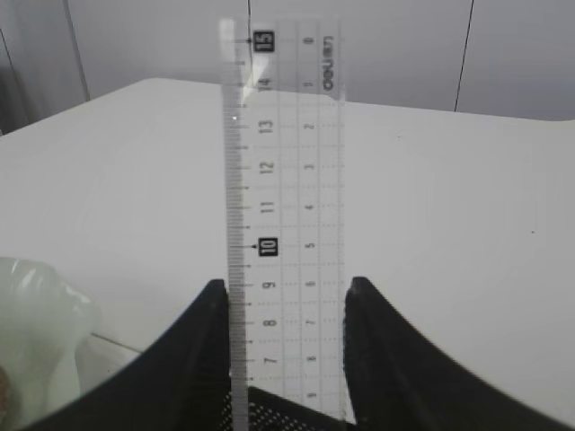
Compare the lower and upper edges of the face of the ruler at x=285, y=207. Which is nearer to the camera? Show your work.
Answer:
Normal (right, down, forward): (0.05, 0.18, -0.98)
Result: Upper
